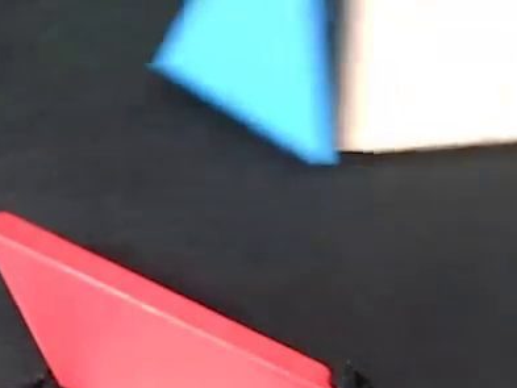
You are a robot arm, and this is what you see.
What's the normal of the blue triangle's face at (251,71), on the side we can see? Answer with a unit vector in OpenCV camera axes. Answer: (0.13, 0.26, -0.96)
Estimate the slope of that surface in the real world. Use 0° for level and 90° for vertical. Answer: 4 degrees
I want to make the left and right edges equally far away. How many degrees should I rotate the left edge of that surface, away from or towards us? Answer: turn it 7 degrees away from us
